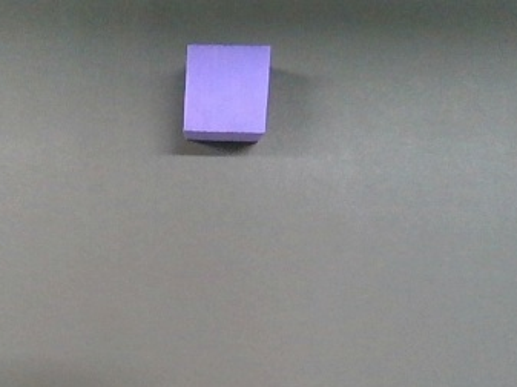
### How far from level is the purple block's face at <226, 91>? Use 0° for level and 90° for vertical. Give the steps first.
Normal (right, down, forward): [0.05, -0.07, -1.00]
Up: [0.07, -0.04, -1.00]
Result: 2°

